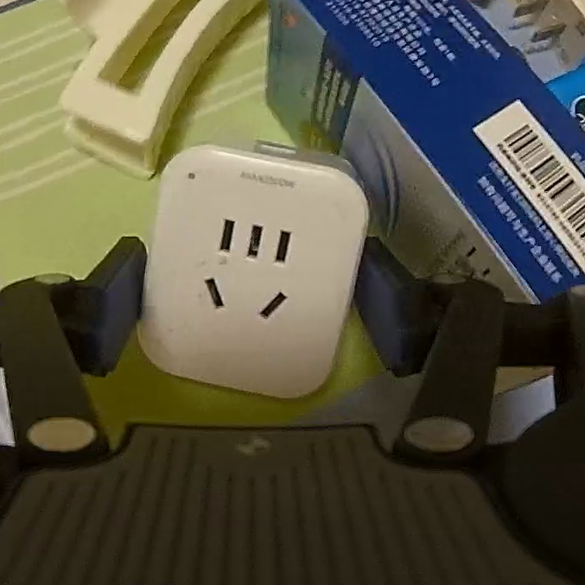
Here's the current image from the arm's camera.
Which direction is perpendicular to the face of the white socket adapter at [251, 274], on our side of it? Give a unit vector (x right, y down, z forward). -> [-0.05, 0.11, -0.99]
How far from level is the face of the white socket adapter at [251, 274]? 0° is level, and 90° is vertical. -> 22 degrees.
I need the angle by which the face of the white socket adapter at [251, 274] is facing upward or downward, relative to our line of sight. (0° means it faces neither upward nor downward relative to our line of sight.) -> 5 degrees down.
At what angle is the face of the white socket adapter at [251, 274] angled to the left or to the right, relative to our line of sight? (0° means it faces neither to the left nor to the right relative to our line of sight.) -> 6 degrees left.
